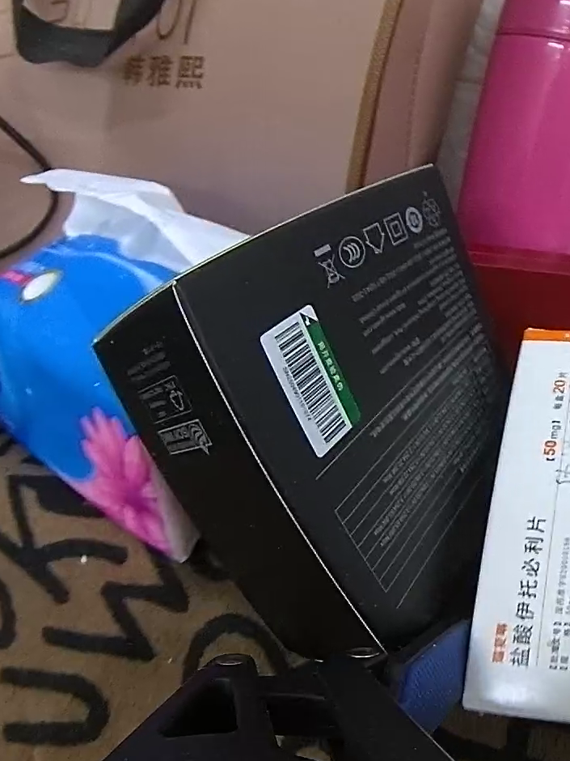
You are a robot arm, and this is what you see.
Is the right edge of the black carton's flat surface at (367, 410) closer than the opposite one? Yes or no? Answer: no
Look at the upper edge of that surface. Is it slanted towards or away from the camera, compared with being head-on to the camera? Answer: away
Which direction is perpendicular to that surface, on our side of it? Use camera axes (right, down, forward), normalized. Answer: x=0.61, y=-0.19, z=-0.77
